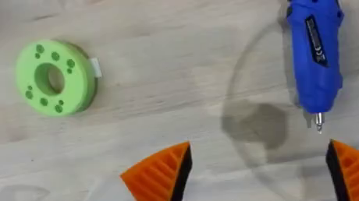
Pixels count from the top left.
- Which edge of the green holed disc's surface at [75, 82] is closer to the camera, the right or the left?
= right
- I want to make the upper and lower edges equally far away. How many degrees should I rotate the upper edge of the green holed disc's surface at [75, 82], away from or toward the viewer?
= turn it 6° away from the viewer
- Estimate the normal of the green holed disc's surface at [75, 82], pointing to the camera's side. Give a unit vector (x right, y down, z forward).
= (-0.34, 0.11, -0.93)
